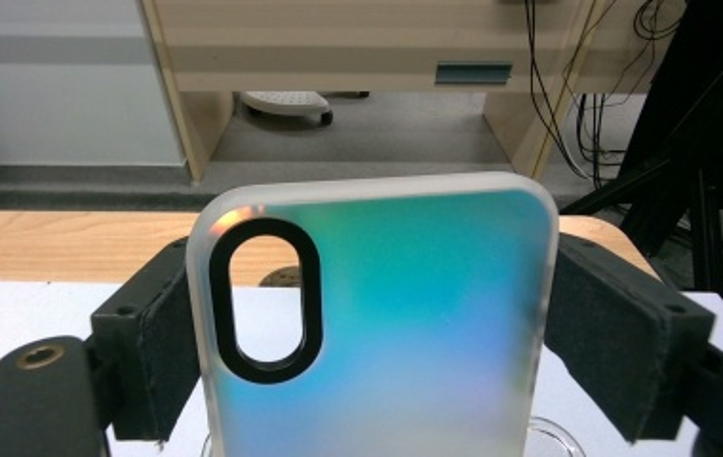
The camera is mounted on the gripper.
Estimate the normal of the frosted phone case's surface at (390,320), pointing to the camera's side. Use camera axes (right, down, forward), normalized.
(0.15, 0.30, -0.94)
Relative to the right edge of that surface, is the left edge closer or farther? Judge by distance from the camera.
Closer
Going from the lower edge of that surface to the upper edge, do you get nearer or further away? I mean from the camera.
Nearer
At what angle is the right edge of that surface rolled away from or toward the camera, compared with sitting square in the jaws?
5° away
